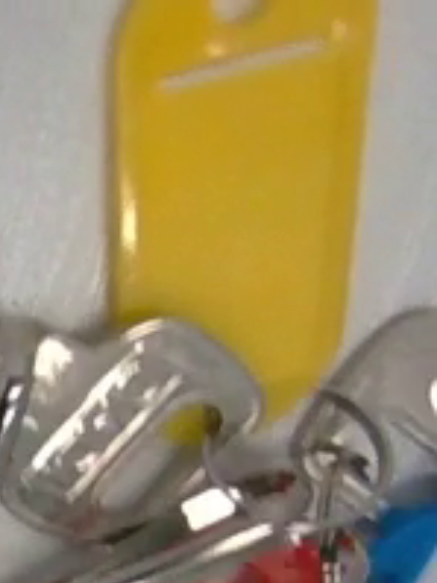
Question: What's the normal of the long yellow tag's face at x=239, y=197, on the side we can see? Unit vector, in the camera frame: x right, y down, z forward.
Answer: [0.45, 0.20, -0.87]

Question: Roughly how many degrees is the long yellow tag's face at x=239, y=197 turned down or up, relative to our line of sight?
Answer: 9 degrees down

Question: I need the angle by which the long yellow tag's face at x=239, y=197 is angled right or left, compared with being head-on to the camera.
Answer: 28 degrees right

